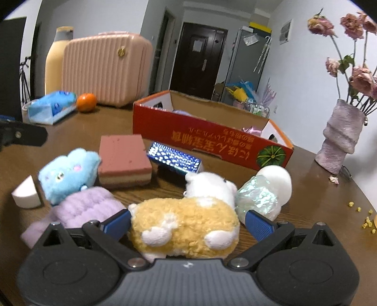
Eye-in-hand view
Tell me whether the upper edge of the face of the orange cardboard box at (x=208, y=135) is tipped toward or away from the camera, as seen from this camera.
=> Toward the camera.
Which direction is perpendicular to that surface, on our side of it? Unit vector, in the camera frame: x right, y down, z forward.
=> (-0.21, 0.48, -0.85)
